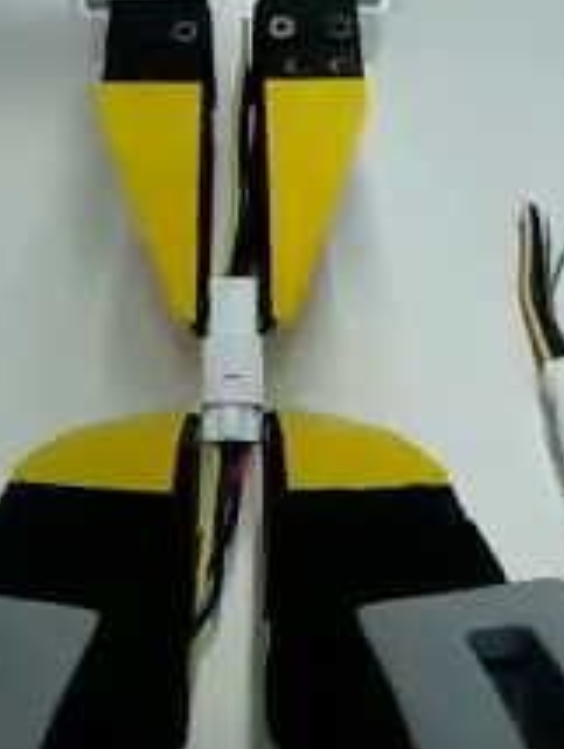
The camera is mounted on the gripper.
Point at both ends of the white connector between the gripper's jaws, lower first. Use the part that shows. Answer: (232, 442) and (233, 278)
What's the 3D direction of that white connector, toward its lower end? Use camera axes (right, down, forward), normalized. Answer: x=0.02, y=0.97, z=-0.22
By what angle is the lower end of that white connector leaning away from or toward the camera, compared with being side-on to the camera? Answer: Toward the camera by 14 degrees
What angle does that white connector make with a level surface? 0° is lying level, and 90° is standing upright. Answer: 26 degrees
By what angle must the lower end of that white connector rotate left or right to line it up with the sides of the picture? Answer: 0 degrees
